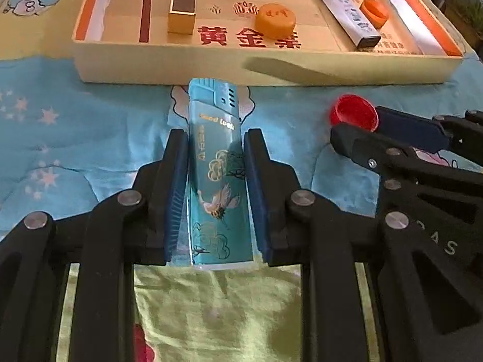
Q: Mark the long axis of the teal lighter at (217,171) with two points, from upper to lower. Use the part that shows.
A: (214,77) and (220,264)
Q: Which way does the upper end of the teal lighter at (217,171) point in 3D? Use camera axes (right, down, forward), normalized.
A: [-0.07, -0.96, 0.28]
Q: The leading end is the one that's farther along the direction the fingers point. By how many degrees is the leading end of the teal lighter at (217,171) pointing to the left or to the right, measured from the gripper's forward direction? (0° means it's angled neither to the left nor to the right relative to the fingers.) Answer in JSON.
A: {"direction": "left", "degrees": 2}
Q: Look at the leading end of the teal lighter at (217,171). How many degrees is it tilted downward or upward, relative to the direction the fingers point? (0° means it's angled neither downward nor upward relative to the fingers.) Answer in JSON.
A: {"direction": "up", "degrees": 35}
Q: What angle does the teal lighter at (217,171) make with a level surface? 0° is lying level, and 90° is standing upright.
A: 6°.
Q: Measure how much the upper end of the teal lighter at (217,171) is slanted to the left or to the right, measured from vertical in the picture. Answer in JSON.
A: {"direction": "left", "degrees": 2}
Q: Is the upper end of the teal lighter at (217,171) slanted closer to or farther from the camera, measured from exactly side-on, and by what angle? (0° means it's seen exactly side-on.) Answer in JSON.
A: {"direction": "farther", "degrees": 20}
